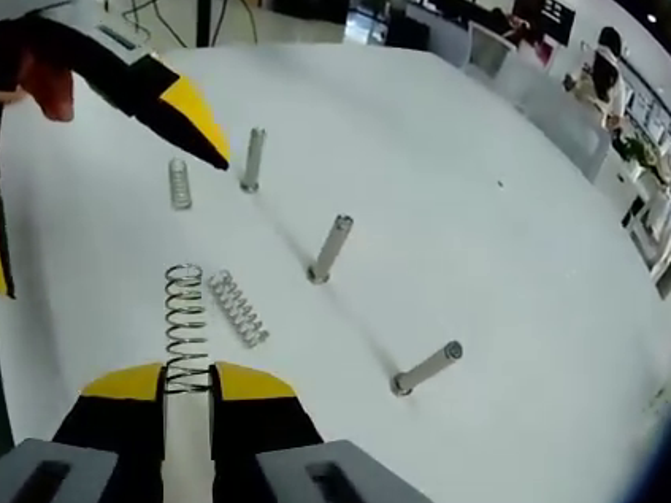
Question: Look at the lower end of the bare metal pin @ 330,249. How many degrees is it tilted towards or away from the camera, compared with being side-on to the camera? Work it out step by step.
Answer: Ends: lower 313,282; upper 347,216
Axis, upper to lower (right, down, forward): [-0.34, 0.61, 0.72]
Result: away by 47 degrees

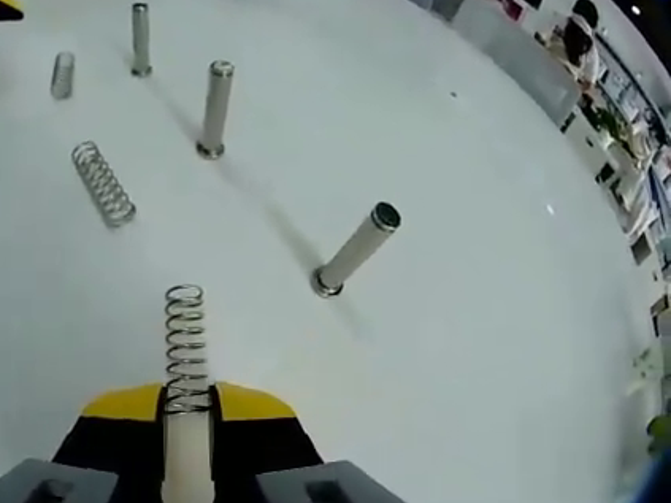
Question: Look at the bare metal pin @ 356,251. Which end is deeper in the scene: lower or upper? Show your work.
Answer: Ends: upper 394,209; lower 316,292
Axis, lower to upper (right, down, forward): [0.44, -0.48, -0.76]
Result: lower

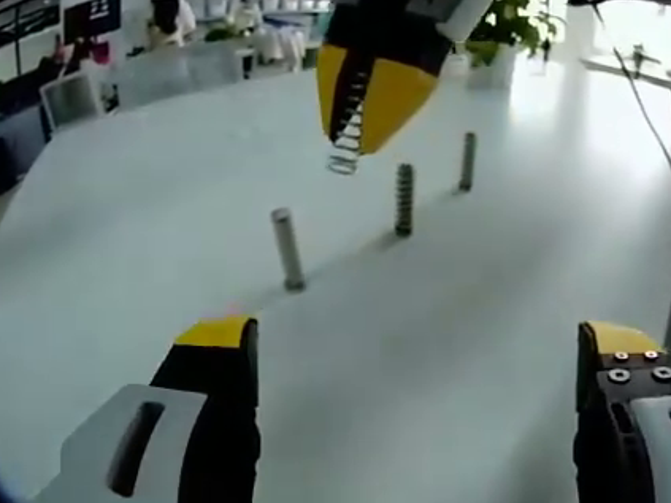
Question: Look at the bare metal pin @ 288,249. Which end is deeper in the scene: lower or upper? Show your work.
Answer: Ends: upper 280,208; lower 298,291
Axis, lower to upper (right, down, forward): [-0.08, -0.76, -0.64]
Result: lower

